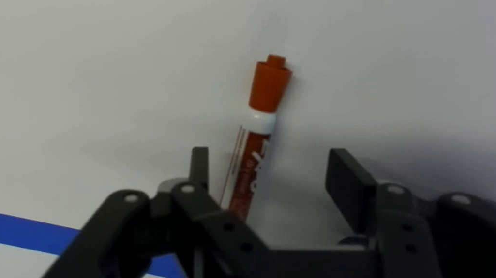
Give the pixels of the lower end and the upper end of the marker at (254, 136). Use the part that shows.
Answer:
(231, 217) and (276, 55)
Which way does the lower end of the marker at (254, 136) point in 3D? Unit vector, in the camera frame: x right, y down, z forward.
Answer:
(-0.25, 0.91, 0.32)
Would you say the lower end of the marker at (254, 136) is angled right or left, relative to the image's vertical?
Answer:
Left.
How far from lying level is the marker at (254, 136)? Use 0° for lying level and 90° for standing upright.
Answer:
0 degrees.
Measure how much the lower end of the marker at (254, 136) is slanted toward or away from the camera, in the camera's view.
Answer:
19 degrees away.
